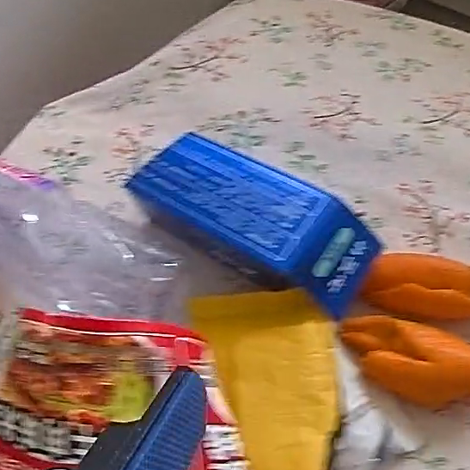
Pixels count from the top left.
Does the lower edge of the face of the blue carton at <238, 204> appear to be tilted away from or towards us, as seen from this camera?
Towards us.
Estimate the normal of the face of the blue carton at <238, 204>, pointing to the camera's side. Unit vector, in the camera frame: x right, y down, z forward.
x=-0.09, y=-0.58, z=-0.81
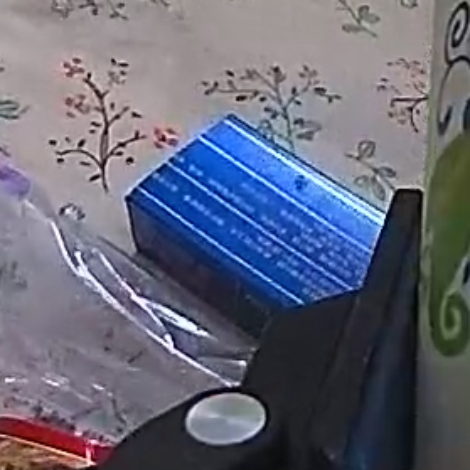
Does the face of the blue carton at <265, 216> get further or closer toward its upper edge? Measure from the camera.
Further.
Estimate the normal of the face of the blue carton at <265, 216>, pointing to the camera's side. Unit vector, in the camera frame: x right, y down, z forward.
x=0.18, y=-0.54, z=-0.82
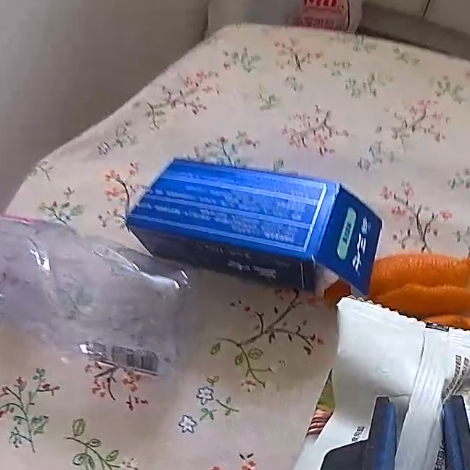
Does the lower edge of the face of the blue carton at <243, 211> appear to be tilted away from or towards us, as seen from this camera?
Towards us.
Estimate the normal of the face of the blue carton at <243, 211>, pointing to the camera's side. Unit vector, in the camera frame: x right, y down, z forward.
x=-0.12, y=-0.61, z=-0.78
